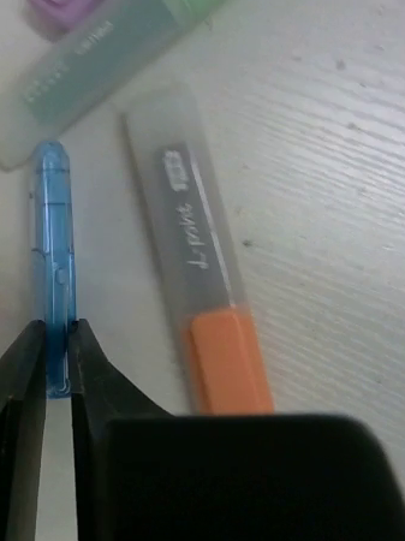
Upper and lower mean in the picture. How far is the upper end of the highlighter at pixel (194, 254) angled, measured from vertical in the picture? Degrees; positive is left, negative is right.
15
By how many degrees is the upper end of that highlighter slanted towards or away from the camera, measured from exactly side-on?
3° away from the camera
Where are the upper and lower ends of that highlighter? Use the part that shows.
(151, 94) and (237, 418)
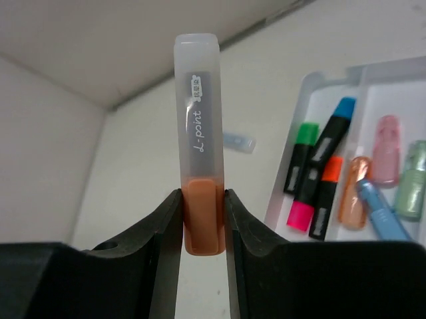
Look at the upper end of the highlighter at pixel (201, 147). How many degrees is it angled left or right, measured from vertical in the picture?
3° left
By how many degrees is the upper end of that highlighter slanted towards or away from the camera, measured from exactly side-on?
4° towards the camera
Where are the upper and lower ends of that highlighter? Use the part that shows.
(195, 34) and (206, 255)
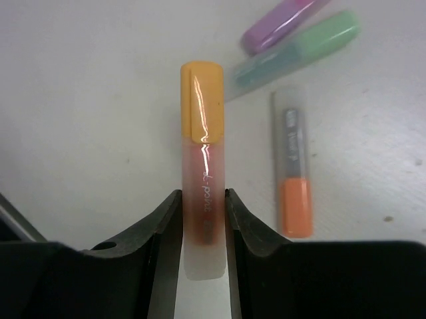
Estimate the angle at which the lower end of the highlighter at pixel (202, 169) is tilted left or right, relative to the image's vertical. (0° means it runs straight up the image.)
0°
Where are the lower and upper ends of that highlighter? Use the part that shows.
(202, 279) and (203, 61)
